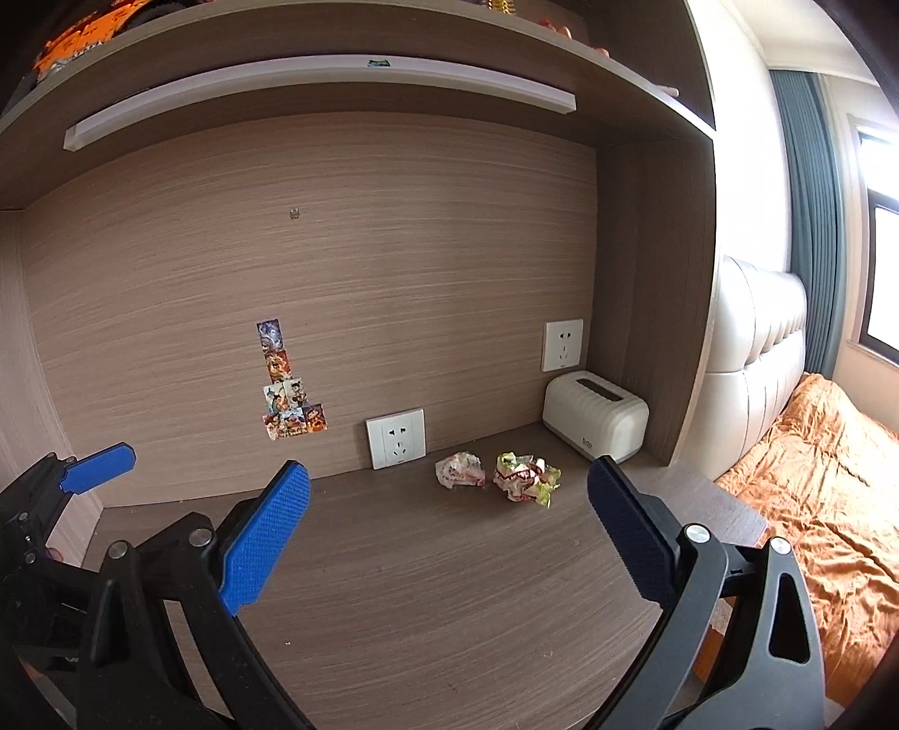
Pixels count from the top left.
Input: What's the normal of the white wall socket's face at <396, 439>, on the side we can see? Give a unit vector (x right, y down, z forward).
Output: (0.43, 0.33, -0.84)
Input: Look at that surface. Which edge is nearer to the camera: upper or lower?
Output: The upper edge.
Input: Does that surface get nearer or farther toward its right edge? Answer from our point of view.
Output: Farther.
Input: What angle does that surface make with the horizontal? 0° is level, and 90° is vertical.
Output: 90°.
